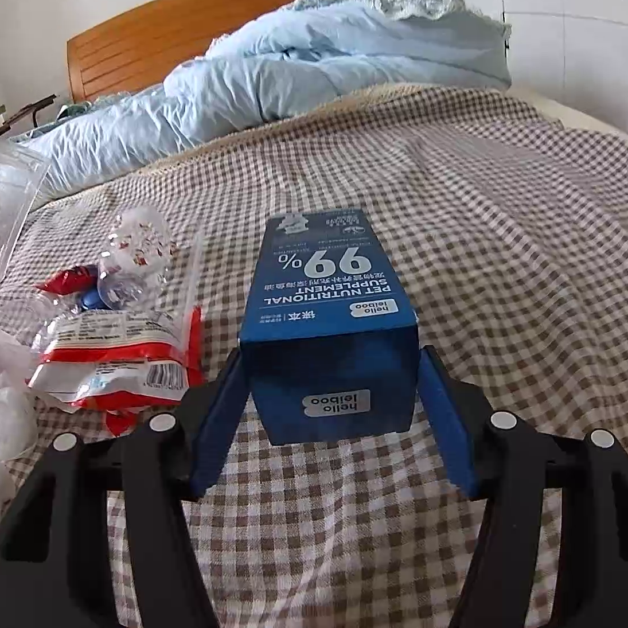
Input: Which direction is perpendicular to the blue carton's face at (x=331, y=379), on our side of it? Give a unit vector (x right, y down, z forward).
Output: (-0.01, 0.47, -0.88)
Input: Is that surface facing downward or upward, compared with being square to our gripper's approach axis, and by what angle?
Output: 5° down
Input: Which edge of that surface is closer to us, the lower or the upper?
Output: Upper
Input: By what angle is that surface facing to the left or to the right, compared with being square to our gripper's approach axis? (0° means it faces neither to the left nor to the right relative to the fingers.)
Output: 2° right
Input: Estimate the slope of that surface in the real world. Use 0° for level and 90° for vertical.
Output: 73°
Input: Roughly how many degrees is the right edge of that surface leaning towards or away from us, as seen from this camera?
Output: 3° away
